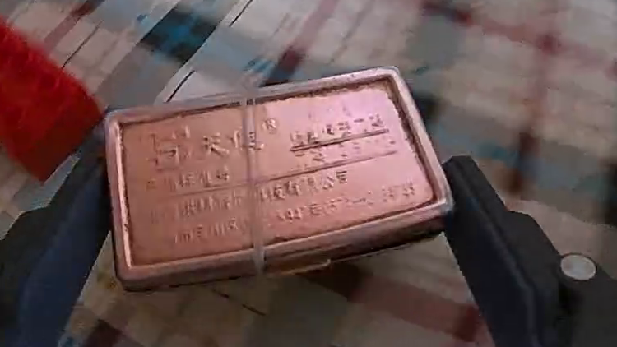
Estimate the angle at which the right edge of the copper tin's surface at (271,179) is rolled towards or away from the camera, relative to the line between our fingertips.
0°

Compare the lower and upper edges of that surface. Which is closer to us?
lower

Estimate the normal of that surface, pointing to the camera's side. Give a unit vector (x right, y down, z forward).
x=0.05, y=-0.39, z=-0.92

